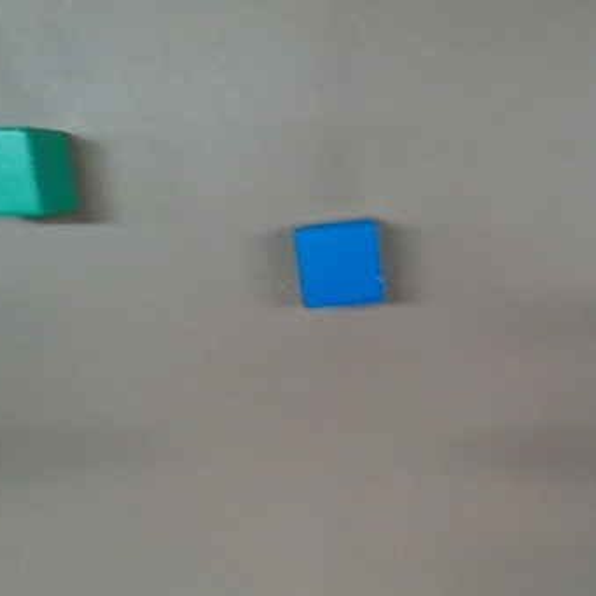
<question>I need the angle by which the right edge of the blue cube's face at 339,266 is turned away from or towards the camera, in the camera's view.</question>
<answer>5° towards the camera</answer>
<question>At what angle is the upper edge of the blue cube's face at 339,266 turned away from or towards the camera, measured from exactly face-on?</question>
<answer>7° towards the camera</answer>
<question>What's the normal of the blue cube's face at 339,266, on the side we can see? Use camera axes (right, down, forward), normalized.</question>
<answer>[-0.14, 0.17, -0.98]</answer>
